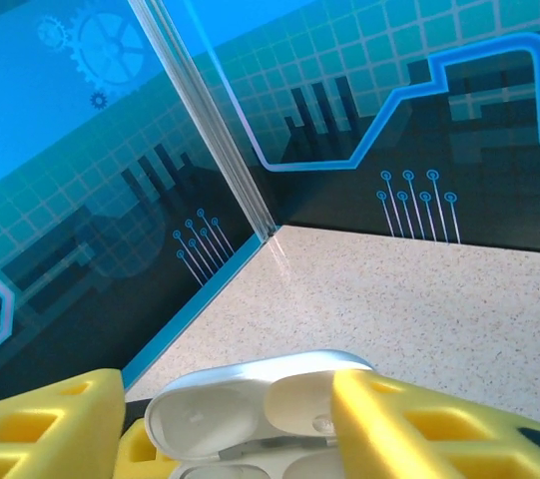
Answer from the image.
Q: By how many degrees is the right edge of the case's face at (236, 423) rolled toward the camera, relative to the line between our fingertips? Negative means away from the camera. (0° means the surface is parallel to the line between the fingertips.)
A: 13
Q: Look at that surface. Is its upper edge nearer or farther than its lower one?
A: nearer
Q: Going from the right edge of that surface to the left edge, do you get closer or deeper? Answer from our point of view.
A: deeper
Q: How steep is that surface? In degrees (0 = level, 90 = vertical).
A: 69 deg
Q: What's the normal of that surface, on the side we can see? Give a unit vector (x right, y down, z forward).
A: (-0.12, 0.23, -0.97)
